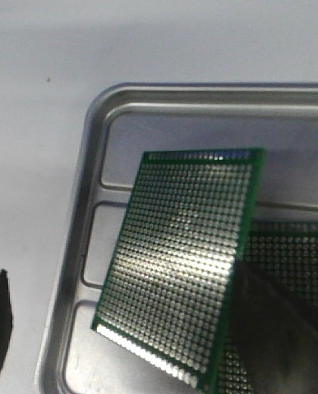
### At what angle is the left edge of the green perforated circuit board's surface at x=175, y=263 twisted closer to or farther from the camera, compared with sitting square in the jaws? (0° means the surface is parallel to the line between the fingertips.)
Farther from the camera by 41 degrees

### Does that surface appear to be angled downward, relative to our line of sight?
No

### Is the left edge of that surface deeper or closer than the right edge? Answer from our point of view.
Deeper

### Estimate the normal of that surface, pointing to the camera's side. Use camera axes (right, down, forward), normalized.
[-0.60, -0.33, -0.73]

